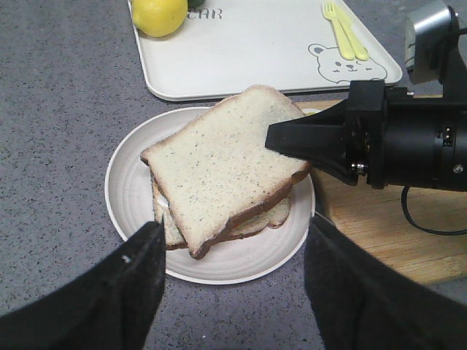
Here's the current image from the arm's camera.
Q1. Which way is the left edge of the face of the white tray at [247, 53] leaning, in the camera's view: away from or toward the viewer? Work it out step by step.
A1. Normal (right, down, forward): x=0.17, y=-0.58, z=-0.80
Result: Toward

